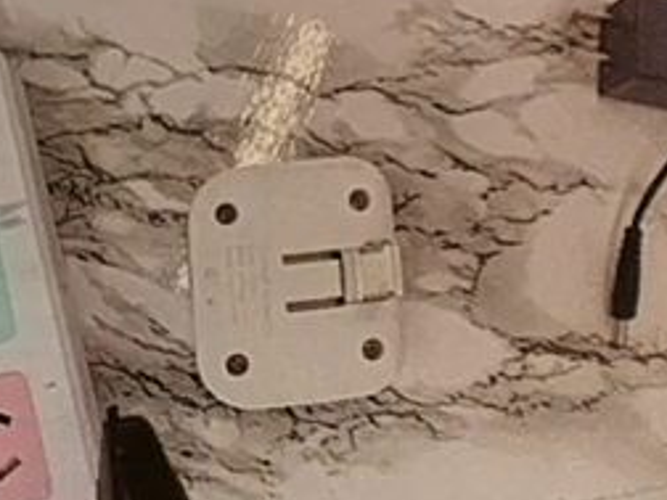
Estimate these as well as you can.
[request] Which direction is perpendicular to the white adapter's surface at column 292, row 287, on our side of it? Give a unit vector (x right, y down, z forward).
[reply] [0.18, -0.09, -0.98]
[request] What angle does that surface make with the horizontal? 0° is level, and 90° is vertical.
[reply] 0 degrees
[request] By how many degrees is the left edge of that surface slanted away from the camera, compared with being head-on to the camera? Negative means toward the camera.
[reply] -8
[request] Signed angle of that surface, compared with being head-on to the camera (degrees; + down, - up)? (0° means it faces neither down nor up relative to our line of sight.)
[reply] -3
